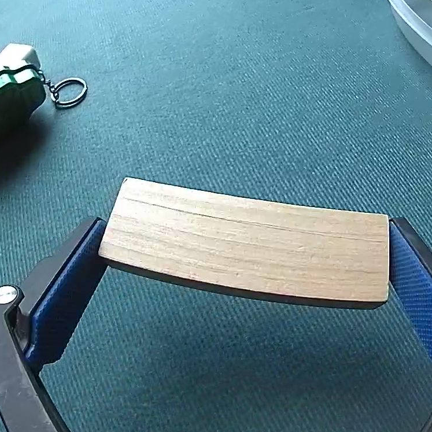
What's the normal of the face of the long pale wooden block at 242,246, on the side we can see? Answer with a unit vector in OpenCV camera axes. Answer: [-0.06, -0.43, -0.90]
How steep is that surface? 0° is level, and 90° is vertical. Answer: 3 deg
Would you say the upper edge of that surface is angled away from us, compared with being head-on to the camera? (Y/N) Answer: Y
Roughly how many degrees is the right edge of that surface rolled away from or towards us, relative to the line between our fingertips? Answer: 1 deg towards us
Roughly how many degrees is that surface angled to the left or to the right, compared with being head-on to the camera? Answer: 0 deg
